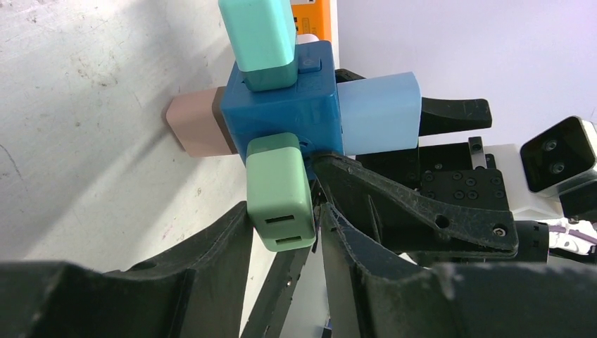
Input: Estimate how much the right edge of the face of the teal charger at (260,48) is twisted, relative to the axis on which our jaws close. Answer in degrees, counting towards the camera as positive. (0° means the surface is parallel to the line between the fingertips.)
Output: -1
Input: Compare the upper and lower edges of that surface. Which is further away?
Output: The lower edge.
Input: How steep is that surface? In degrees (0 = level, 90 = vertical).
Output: 73°.
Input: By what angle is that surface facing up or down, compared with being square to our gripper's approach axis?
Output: 3° up.
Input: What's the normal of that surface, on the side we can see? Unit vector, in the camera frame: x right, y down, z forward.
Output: (0.00, 0.74, -0.68)
